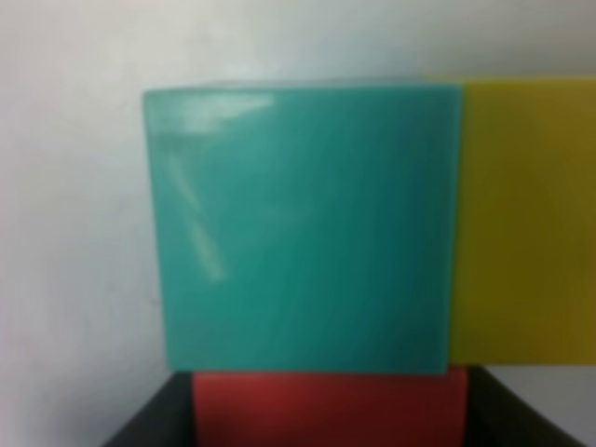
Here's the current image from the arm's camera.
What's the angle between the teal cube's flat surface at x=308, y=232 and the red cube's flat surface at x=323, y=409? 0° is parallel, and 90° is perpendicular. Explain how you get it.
Normal (right, down, forward): [-0.03, 0.28, -0.96]
Other normal: [-0.05, 0.22, -0.97]
Result: 4 degrees

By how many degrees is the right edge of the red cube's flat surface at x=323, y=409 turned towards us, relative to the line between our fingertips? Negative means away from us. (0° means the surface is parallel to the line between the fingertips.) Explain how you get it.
Normal (right, down, forward): [-0.05, 0.22, -0.97]
Line between the fingertips: [1.00, -0.01, 0.00]
Result: 3

